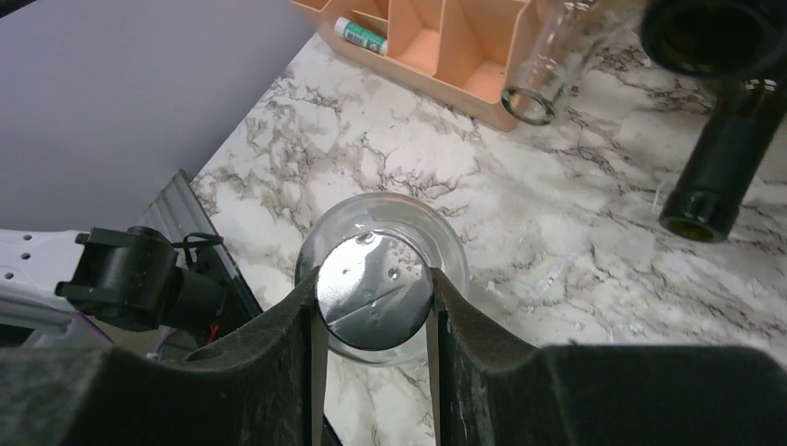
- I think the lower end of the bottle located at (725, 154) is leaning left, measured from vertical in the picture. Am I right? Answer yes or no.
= yes
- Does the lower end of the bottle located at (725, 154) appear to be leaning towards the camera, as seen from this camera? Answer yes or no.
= yes
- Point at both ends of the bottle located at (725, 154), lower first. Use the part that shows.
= (692, 239) and (766, 55)
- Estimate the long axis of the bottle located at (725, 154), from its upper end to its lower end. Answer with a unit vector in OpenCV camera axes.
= (-0.45, 0.88, -0.14)
